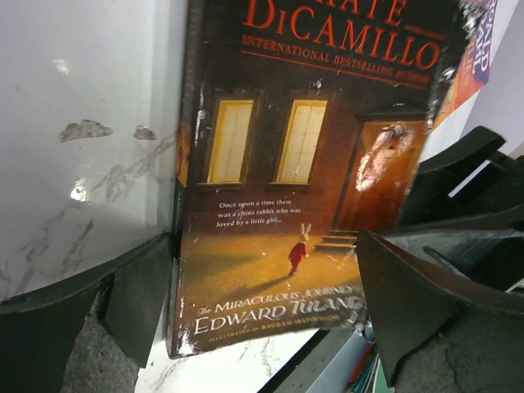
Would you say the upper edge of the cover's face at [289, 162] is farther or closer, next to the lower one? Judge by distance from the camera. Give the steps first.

Normal (right, down, forward): [0.35, 0.46, -0.82]
Result: closer

